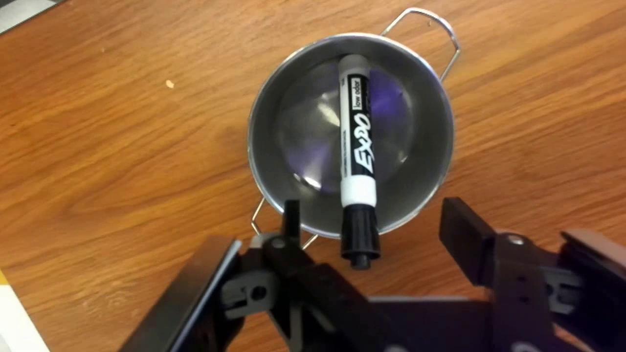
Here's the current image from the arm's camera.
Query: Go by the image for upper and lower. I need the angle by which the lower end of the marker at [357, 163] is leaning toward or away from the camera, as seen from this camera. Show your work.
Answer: Ends: lower [361, 269]; upper [354, 54]
Axis, upper to lower (right, down, forward): [-0.01, 0.94, -0.34]
Result: 24° toward
